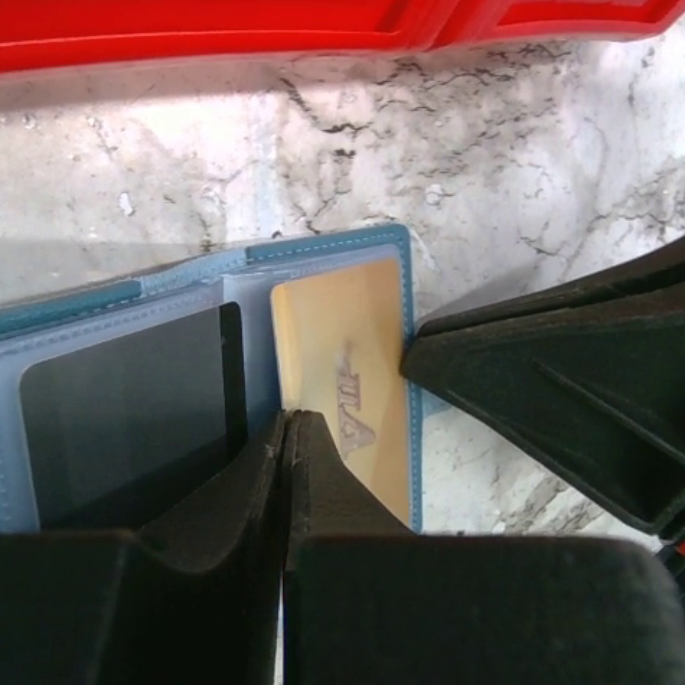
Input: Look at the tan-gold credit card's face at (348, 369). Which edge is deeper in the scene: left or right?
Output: right
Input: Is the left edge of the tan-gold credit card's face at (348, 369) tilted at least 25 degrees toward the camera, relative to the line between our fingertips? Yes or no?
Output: yes
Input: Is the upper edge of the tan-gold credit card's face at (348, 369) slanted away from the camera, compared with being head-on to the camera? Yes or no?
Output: no
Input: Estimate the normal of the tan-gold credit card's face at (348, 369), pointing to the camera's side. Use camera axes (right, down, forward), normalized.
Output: [0.70, 0.11, -0.71]
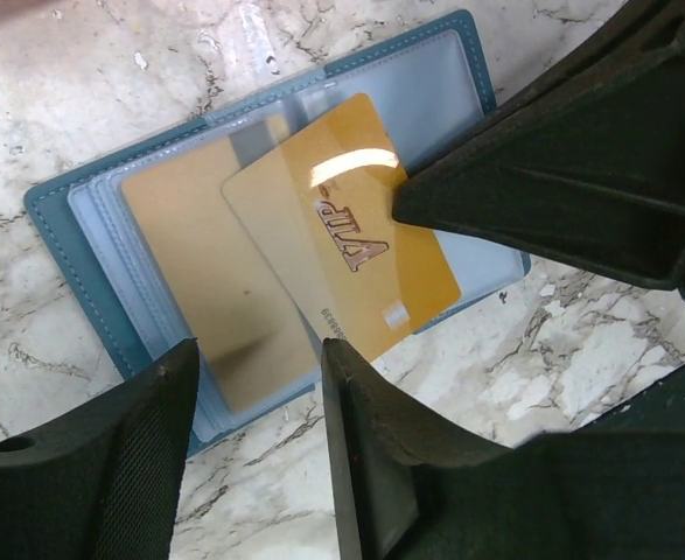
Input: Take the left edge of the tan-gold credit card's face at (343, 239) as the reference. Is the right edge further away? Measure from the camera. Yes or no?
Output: yes
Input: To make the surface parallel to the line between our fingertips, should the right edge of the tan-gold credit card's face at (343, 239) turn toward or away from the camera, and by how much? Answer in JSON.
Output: {"turn": "toward", "degrees": 16}
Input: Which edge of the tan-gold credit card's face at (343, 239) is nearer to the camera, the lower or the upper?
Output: upper
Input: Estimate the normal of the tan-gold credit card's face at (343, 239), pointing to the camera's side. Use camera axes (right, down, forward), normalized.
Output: [0.39, 0.26, -0.88]
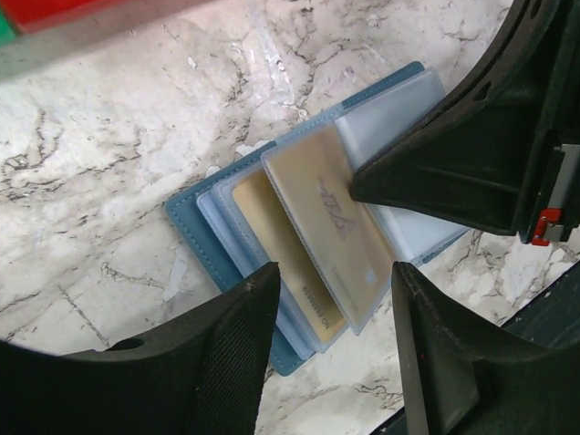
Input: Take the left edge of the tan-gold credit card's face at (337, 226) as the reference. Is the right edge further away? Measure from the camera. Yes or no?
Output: yes
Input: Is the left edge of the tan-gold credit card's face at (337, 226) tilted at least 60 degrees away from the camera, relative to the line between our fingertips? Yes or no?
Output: no
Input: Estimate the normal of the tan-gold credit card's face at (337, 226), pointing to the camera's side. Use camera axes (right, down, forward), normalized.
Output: [0.63, -0.16, -0.76]
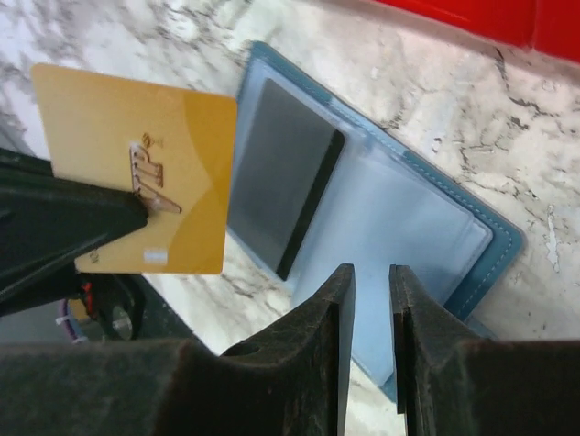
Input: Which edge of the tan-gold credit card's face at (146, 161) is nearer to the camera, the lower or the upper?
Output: upper
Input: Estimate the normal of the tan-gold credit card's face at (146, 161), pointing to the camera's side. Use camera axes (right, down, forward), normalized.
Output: [0.01, 0.64, -0.77]
